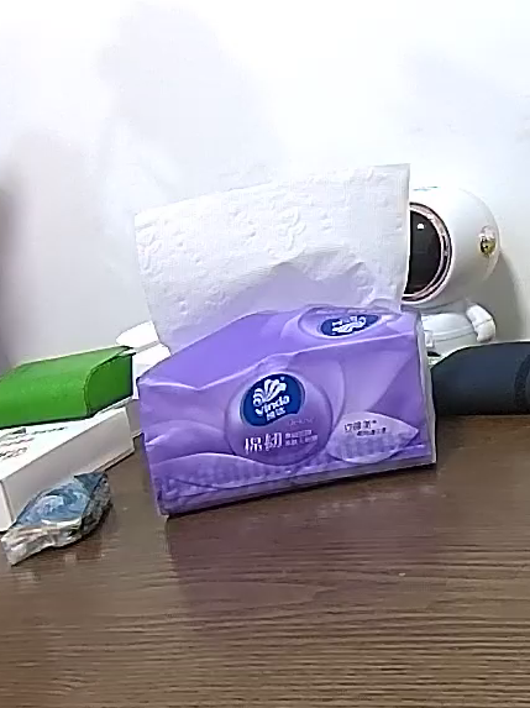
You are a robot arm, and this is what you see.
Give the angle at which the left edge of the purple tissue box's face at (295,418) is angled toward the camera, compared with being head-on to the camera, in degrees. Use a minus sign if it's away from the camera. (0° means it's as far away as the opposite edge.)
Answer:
-8
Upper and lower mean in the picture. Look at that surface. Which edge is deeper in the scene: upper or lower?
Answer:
lower
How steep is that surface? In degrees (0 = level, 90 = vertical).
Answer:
86°
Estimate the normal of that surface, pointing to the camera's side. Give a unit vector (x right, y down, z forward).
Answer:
(-0.17, 0.12, -0.98)
